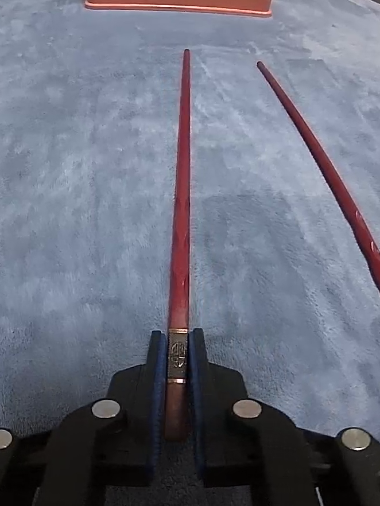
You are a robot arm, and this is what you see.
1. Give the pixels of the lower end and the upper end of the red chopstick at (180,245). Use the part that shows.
(173,440) and (186,49)
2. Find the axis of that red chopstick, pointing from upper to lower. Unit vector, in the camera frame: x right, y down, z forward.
(-0.02, 0.86, -0.51)
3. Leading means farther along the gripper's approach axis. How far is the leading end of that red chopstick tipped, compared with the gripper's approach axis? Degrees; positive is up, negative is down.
44
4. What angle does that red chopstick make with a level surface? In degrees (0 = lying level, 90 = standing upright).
1 degree
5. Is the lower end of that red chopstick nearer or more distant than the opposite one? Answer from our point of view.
Nearer
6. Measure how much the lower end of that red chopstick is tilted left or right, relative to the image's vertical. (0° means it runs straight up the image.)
Left by 2 degrees
